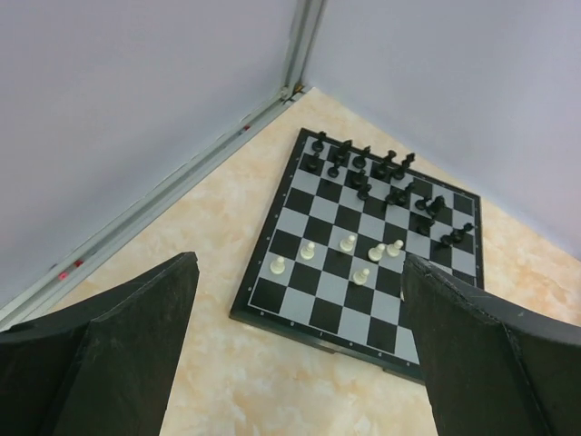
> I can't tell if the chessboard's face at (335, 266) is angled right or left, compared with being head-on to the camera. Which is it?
Right
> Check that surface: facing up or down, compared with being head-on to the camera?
Up
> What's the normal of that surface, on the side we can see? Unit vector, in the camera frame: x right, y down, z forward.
(0.22, -0.52, -0.83)
